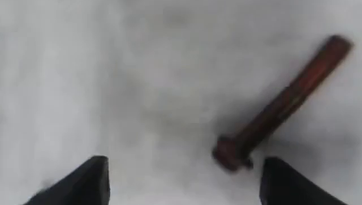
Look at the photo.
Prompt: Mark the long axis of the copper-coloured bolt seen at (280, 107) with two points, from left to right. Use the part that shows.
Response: (221, 165) and (348, 40)

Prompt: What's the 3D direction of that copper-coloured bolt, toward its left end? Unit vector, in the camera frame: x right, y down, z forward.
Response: x=-0.64, y=0.73, z=0.25

